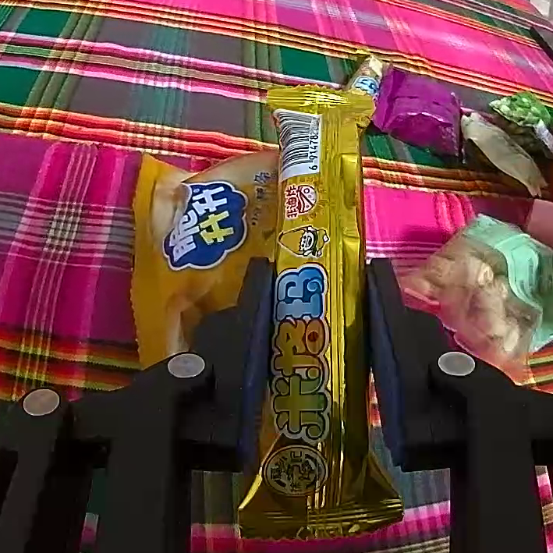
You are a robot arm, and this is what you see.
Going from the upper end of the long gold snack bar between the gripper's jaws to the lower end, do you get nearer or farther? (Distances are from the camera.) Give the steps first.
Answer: Ends: lower x=314, y=541; upper x=321, y=86
Axis, upper to lower (right, down, forward): x=-0.06, y=0.93, z=-0.36
Result: nearer
